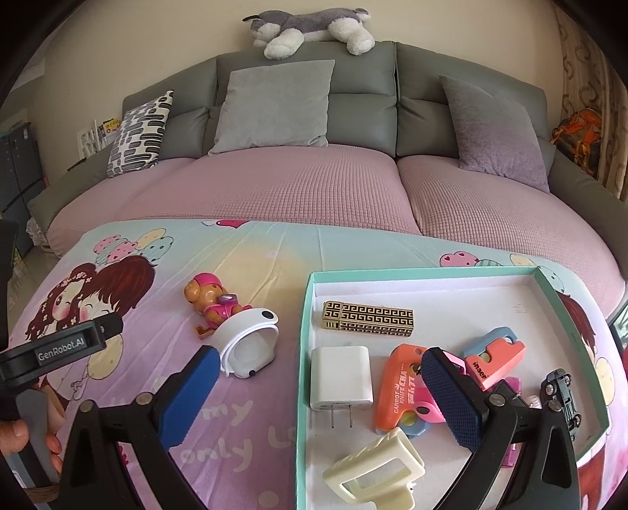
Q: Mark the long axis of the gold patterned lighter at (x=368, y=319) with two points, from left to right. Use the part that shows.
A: (x=321, y=313) and (x=414, y=325)
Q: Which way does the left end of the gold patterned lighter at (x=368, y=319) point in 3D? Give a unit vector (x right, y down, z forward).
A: (-0.97, -0.11, 0.21)
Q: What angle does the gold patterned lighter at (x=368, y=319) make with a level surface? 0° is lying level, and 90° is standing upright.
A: 0°
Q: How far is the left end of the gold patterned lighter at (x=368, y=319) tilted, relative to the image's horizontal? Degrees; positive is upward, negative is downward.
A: 8
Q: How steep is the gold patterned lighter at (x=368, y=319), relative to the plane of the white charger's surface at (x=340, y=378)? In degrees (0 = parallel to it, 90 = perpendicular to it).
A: 1°
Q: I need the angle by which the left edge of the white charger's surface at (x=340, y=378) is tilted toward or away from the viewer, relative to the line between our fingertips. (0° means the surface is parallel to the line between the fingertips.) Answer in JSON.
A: {"direction": "away", "degrees": 2}
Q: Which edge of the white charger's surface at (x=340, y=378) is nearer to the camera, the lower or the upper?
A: the lower edge
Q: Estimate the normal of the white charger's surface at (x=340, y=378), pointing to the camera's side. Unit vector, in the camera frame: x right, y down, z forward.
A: (-0.04, -0.76, -0.65)
